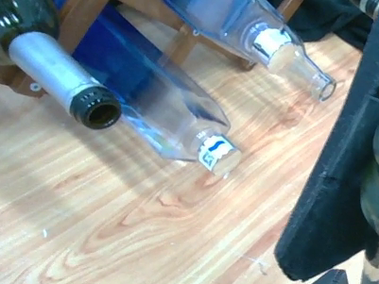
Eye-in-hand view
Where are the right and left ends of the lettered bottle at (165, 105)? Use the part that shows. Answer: (231, 169) and (81, 24)
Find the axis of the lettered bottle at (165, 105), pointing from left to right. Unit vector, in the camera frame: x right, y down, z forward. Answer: [0.61, 0.65, -0.46]
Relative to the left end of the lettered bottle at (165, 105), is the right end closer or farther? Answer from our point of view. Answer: Closer.
